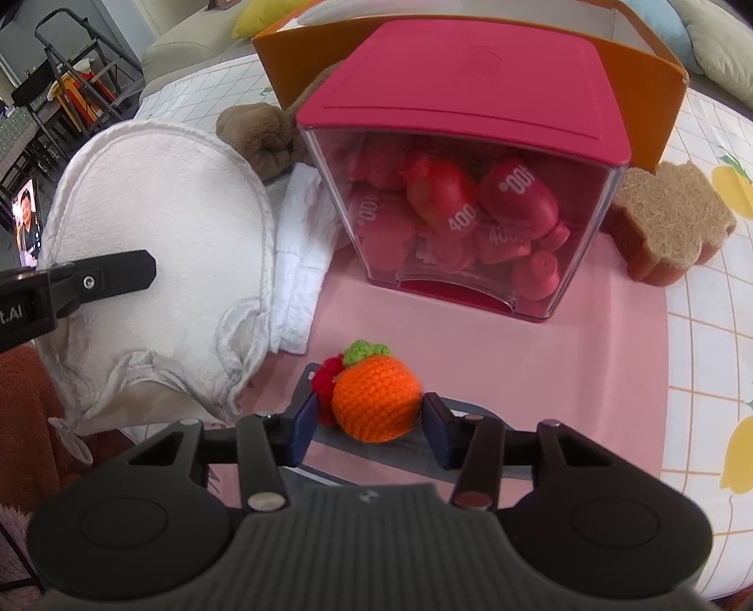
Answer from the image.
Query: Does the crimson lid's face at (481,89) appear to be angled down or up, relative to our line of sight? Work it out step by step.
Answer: Normal (right, down, forward): [-0.19, -0.42, -0.88]
Result: Up
